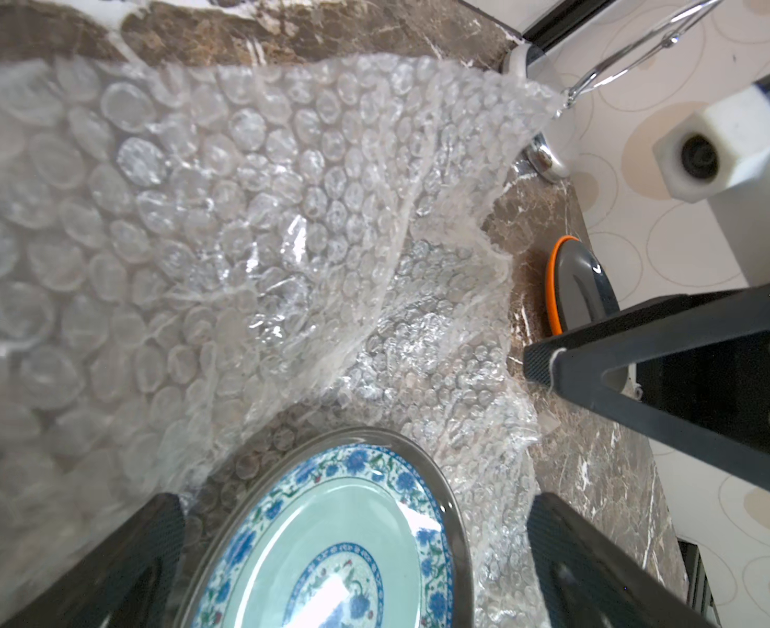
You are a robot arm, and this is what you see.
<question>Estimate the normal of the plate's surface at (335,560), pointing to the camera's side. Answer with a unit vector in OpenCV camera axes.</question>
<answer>[0.67, -0.21, -0.72]</answer>
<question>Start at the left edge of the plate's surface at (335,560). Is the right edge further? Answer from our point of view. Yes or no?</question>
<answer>yes</answer>
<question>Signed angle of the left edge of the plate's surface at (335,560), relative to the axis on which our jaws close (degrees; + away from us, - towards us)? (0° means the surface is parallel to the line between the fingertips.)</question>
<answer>-37</answer>
